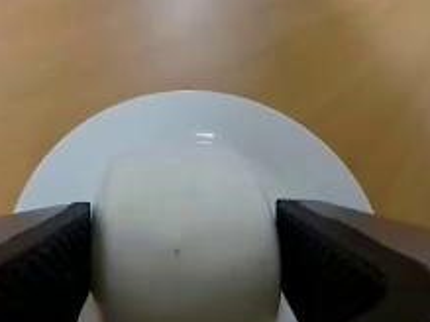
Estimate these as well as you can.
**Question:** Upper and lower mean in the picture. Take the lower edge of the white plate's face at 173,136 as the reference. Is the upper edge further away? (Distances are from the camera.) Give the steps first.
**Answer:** Normal (right, down, forward): (0.16, -0.53, -0.83)
Result: yes

